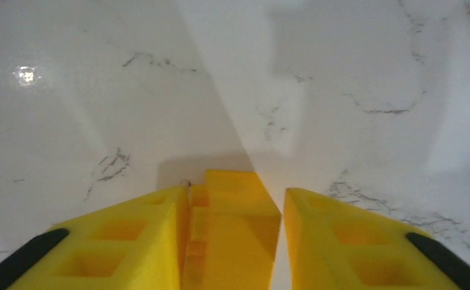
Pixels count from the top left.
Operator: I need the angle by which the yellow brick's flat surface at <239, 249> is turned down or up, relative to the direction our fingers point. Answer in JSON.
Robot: {"direction": "up", "degrees": 18}
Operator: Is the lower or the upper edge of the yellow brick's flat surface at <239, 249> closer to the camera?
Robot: Upper
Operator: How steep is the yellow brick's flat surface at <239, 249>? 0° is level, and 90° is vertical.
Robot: 2°
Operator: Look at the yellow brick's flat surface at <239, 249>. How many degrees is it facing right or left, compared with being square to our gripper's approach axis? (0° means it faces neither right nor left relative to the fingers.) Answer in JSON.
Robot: {"direction": "right", "degrees": 9}
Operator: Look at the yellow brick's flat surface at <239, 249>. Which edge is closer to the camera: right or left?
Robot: Left
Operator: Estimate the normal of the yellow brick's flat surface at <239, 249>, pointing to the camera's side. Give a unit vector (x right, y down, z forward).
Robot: [0.14, 0.31, -0.94]
